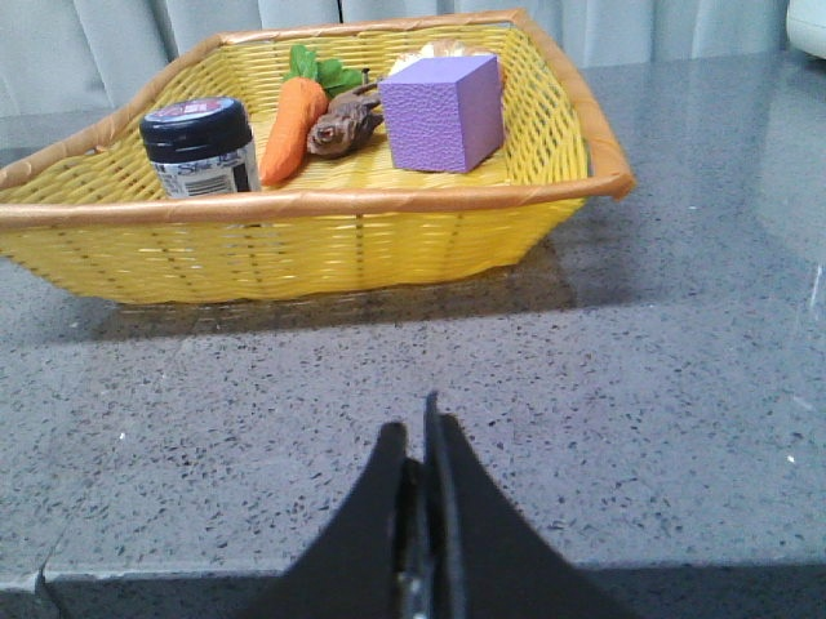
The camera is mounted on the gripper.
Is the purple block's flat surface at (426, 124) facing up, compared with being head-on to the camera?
No
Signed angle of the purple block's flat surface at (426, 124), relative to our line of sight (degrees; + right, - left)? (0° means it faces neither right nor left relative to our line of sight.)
-31
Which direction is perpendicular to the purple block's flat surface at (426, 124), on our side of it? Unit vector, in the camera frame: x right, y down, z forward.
(-0.50, 0.55, -0.67)
